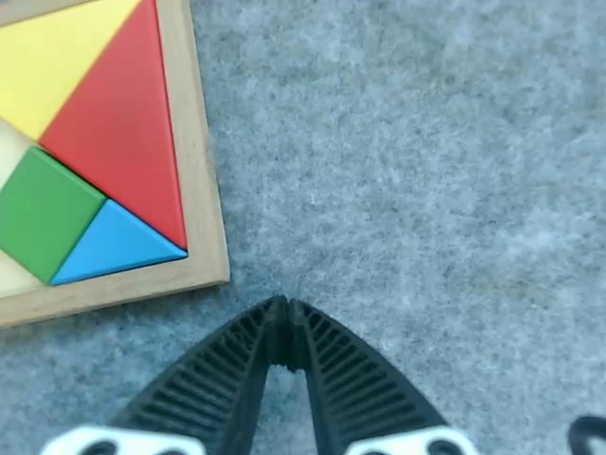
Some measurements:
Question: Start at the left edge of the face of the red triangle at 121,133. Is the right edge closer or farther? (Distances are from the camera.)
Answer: Closer

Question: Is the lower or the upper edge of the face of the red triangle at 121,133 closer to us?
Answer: The lower edge

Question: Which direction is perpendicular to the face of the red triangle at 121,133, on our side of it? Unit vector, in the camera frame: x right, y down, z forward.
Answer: (-0.14, -0.17, -0.98)

